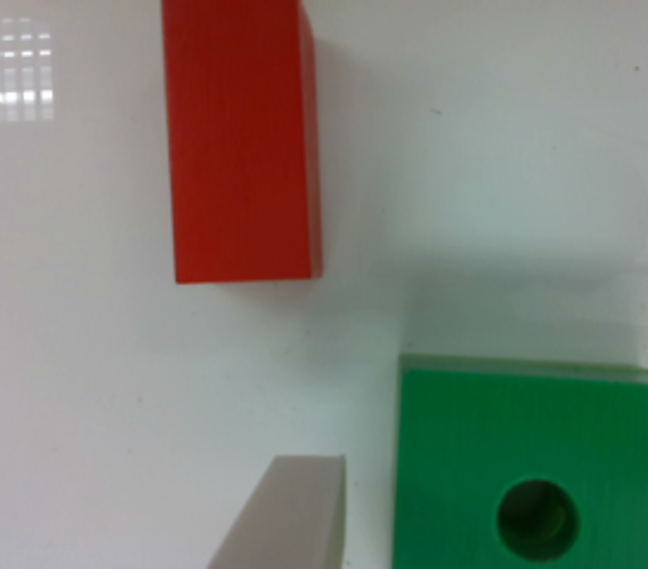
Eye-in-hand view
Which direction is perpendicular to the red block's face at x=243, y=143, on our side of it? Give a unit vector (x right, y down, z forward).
(-0.04, 0.06, -1.00)
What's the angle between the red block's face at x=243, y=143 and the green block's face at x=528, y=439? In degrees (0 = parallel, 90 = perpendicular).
4°
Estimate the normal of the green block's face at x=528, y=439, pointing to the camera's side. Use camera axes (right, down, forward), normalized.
(-0.11, 0.04, -0.99)
